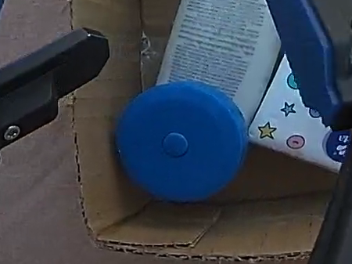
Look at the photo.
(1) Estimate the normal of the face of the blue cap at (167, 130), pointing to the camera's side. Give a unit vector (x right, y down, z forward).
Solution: x=-0.32, y=0.18, z=-0.93
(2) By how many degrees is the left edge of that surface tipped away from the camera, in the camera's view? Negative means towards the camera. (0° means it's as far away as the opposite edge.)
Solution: 20
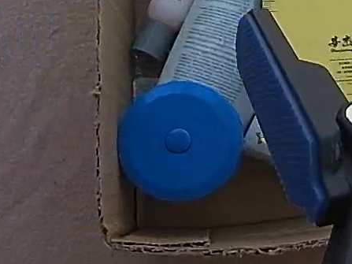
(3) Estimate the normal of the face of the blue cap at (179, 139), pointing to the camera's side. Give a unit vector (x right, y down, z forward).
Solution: x=-0.14, y=-0.06, z=-0.99
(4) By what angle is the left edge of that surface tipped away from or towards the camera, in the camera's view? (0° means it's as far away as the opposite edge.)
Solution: 8 degrees away
